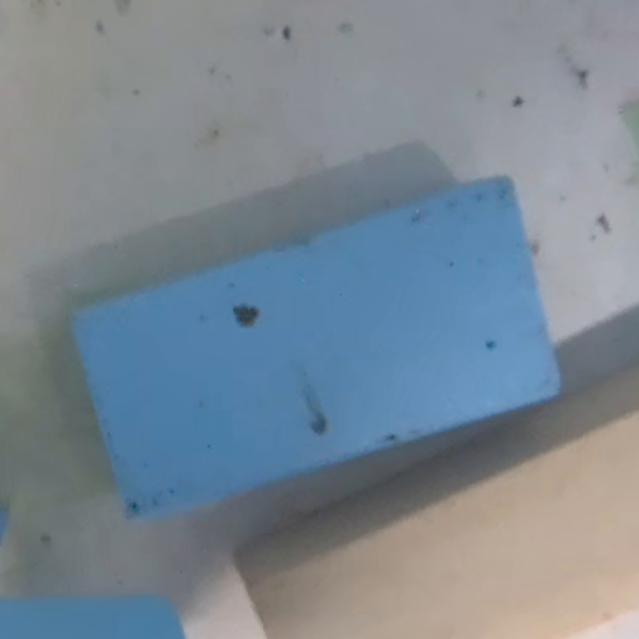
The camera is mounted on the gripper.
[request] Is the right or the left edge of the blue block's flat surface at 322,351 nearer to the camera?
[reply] left
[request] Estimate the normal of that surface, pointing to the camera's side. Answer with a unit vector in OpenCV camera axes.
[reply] (0.25, 0.05, -0.97)
